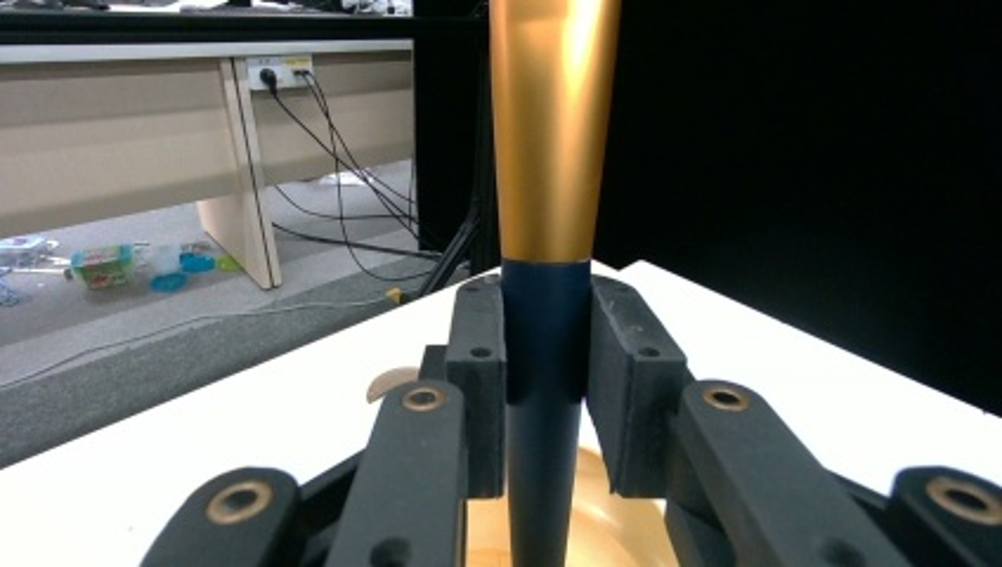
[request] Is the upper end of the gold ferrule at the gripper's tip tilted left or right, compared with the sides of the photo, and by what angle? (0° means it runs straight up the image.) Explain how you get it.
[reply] Ends: upper 557,0; lower 544,262
Result: 3° right.
